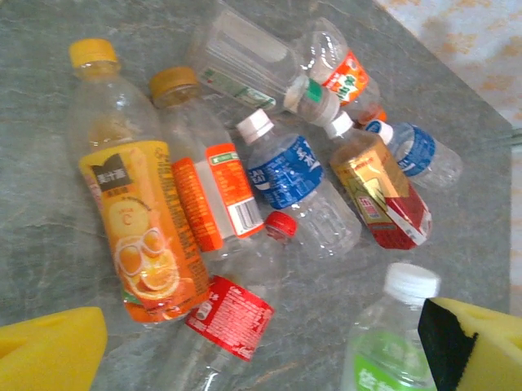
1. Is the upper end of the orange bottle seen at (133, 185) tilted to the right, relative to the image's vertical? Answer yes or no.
no
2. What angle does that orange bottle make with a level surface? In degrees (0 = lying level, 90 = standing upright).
4°
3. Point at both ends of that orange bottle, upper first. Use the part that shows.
(84, 39) and (178, 315)
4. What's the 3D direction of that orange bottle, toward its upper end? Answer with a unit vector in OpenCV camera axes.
x=-0.32, y=-0.95, z=-0.02
